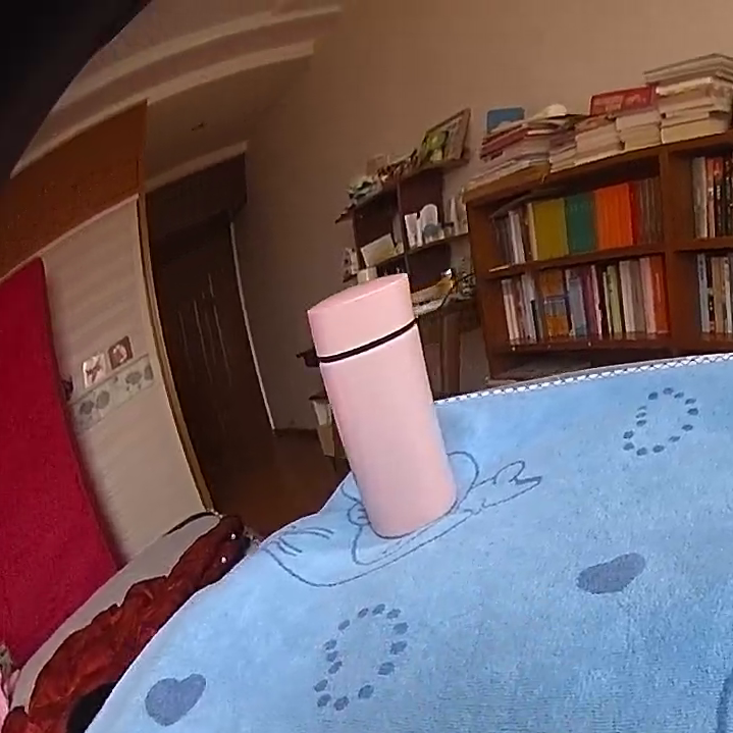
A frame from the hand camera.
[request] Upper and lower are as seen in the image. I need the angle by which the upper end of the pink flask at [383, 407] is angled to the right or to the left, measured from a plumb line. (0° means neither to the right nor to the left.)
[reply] 2° right
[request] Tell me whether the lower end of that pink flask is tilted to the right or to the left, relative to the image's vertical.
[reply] right
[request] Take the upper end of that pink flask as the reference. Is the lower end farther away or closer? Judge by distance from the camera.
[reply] farther away
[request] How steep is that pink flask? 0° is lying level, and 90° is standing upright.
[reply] 85°
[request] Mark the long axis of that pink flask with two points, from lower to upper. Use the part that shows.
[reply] [419, 529] and [357, 284]
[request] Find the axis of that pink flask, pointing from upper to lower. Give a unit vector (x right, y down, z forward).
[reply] x=0.29, y=0.93, z=0.24
